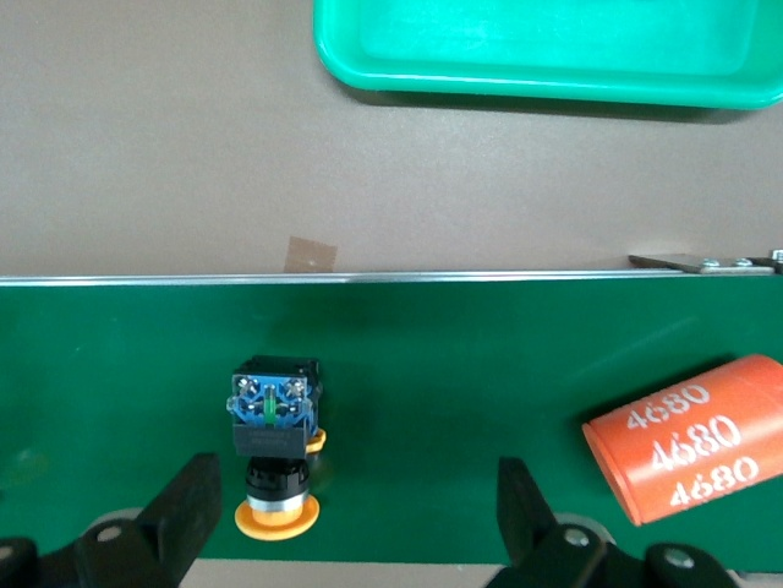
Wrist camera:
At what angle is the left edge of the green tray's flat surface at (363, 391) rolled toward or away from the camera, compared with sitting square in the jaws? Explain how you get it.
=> Normal (right, down, forward): (-0.06, 0.16, -0.98)
Line between the fingertips: (1.00, -0.01, 0.00)
Result: away by 4 degrees
